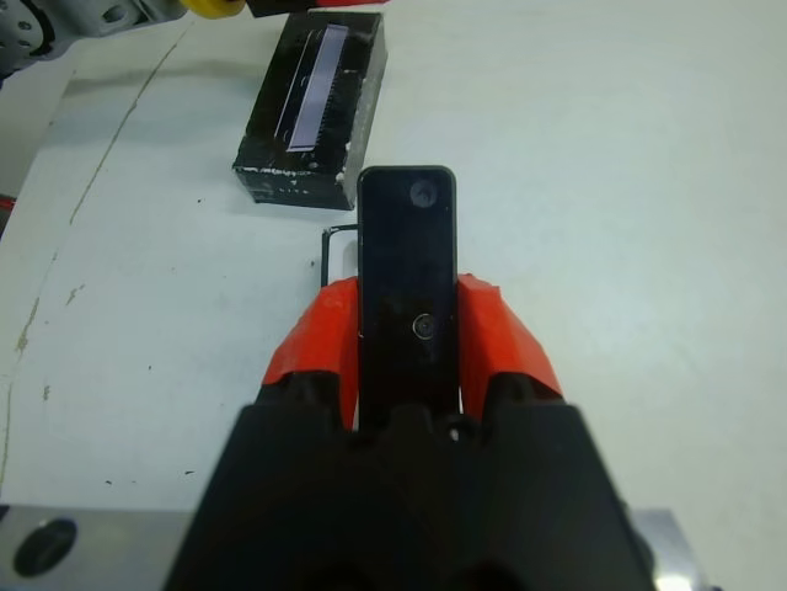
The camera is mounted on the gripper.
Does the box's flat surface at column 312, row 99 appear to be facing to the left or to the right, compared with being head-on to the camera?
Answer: To the left.
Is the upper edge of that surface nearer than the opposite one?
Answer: No.
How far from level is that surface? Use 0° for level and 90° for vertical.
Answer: 1 deg.
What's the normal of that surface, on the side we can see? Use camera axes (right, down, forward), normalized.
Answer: x=-0.11, y=-0.37, z=-0.92
